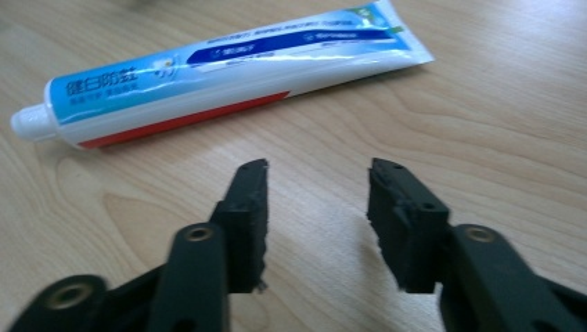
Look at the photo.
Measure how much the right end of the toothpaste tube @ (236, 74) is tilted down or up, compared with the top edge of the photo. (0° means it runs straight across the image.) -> 14 deg up
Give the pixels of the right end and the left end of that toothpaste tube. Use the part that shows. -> (430, 25) and (14, 131)
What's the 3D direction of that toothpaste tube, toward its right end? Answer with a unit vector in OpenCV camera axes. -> x=0.95, y=-0.29, z=0.14
